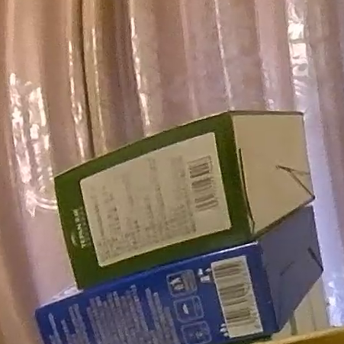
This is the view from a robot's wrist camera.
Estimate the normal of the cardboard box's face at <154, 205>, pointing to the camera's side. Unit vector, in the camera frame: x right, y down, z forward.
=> [-0.43, 0.09, -0.90]
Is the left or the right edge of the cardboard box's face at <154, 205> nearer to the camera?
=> the right edge
